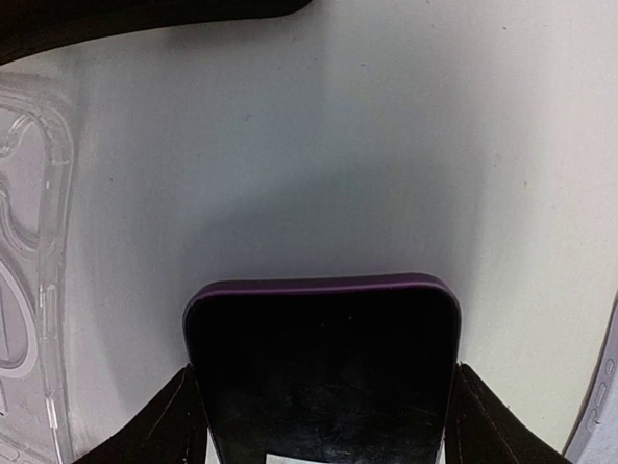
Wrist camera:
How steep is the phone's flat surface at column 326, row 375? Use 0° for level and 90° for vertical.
5 degrees
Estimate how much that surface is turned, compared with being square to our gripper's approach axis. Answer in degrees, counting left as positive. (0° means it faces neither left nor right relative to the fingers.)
0
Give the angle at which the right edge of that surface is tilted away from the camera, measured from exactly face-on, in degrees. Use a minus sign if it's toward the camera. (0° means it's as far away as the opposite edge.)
0
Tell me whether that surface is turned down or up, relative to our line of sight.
Down
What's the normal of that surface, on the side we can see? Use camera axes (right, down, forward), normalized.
(-0.04, 0.20, -0.98)
